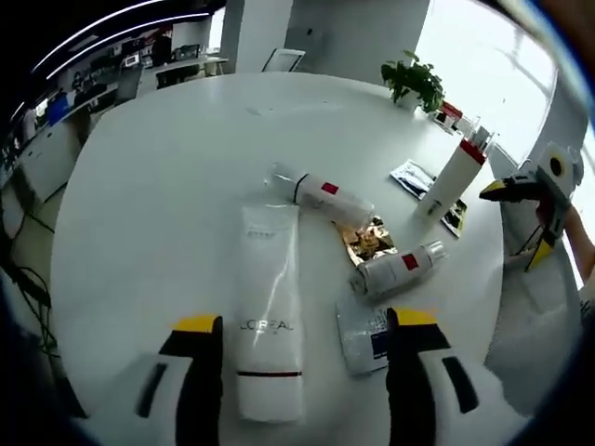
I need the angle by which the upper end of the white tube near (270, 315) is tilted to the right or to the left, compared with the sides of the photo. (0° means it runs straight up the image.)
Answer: right by 1°
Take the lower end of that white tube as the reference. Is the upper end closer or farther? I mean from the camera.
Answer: farther
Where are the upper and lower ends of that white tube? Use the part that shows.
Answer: (276, 204) and (271, 422)
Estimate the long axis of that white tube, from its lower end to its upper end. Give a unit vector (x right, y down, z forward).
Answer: x=-0.03, y=-0.70, z=0.72
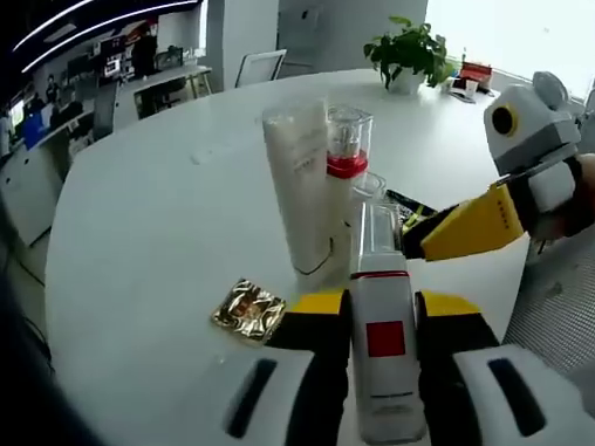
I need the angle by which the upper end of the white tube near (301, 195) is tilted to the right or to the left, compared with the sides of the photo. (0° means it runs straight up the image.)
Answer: left by 7°
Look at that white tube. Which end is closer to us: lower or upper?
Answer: upper
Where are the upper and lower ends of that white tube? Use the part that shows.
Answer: (294, 101) and (317, 289)
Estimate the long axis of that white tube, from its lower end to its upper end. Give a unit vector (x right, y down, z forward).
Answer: x=-0.12, y=-0.76, z=-0.64
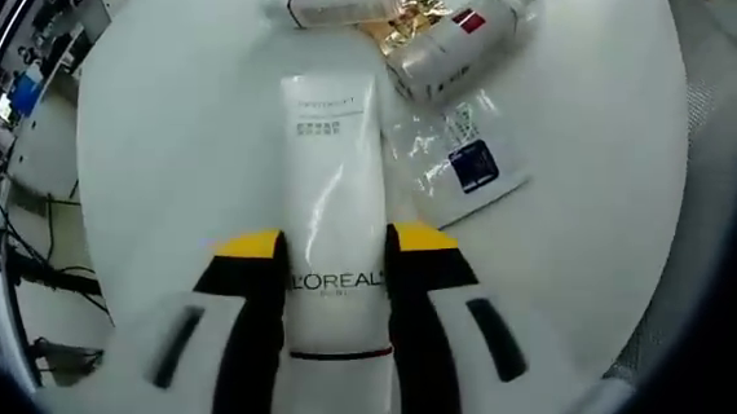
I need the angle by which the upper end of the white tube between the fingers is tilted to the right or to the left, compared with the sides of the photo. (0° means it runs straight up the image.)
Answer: left by 3°
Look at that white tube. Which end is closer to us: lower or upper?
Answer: lower
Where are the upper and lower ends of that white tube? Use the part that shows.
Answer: (328, 74) and (343, 358)
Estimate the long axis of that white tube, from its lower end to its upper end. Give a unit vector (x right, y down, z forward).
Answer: x=-0.10, y=-0.96, z=0.25
